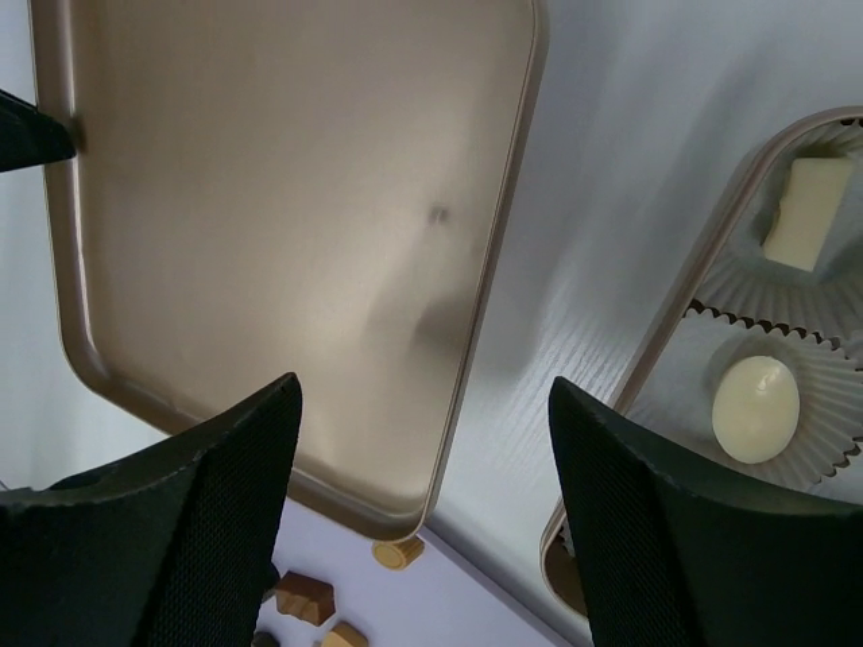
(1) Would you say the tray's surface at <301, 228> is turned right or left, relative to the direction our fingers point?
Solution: left
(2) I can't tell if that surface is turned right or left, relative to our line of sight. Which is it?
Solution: left
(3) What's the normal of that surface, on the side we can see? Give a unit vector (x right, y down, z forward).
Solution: [-0.40, 0.25, -0.88]
